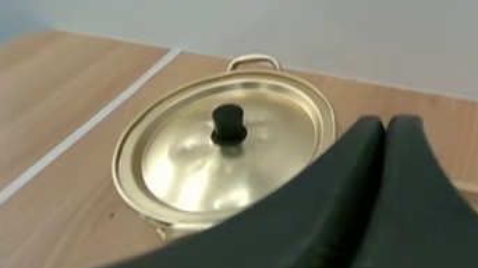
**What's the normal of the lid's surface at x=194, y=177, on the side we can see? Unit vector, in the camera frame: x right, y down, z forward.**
x=-0.15, y=-0.73, z=-0.66

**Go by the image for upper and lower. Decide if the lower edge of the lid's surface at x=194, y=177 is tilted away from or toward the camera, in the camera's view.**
Toward

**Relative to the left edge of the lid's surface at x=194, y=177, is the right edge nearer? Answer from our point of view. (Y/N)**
Y

